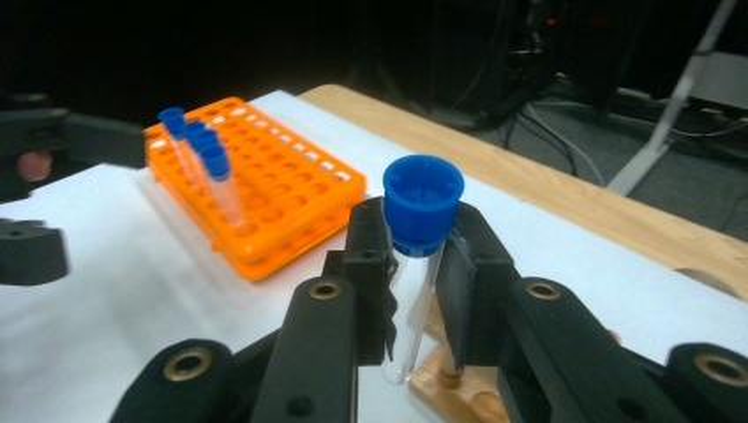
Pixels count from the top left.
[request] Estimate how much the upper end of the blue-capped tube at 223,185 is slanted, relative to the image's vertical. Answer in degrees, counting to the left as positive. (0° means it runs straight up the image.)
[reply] 19
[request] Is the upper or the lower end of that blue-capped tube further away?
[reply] The lower end.
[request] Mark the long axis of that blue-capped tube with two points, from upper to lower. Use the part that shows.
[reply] 209,145 and 236,225
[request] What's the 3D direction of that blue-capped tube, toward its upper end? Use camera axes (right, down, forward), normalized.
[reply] [0.05, -0.66, -0.75]
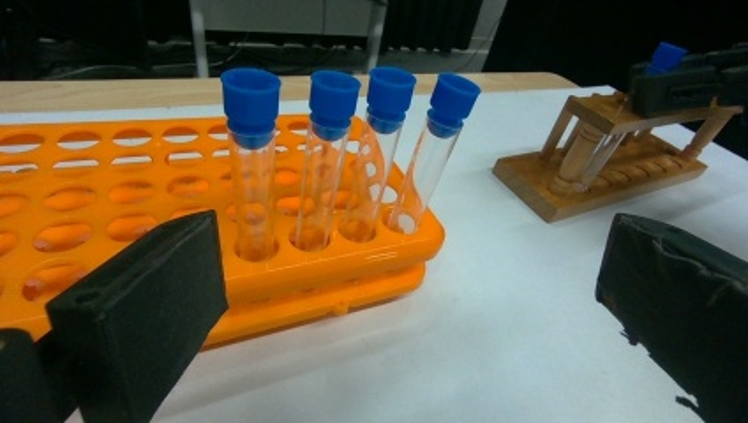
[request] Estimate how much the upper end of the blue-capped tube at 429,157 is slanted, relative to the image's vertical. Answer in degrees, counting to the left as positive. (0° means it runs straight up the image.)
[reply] -23
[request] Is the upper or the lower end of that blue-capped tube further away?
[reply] The lower end.
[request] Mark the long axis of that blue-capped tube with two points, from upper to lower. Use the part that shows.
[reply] 462,77 and 398,232
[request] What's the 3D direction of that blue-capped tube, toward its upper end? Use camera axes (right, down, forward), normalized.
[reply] [0.22, -0.69, -0.69]
